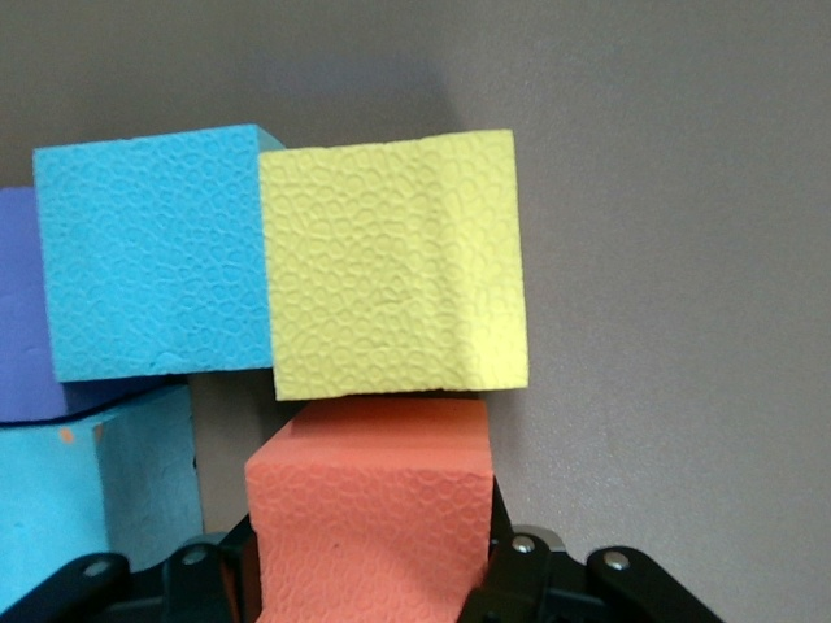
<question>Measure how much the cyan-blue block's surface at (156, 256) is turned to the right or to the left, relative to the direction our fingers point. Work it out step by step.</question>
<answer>Normal (right, down, forward): x=-0.08, y=0.04, z=-1.00
Fingers: x=0.00, y=-0.11, z=0.99
Result: To the left by 5°</answer>
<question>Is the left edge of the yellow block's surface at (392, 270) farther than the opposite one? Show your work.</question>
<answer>Normal (right, down, forward): x=-0.10, y=0.03, z=-0.99
Result: Yes</answer>
